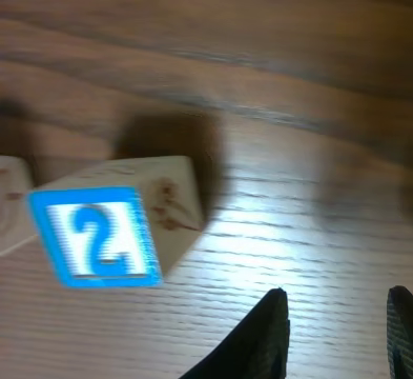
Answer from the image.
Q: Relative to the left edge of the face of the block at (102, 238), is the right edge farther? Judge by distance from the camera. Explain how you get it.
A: Normal (right, down, forward): x=-0.38, y=0.32, z=-0.87
Result: no
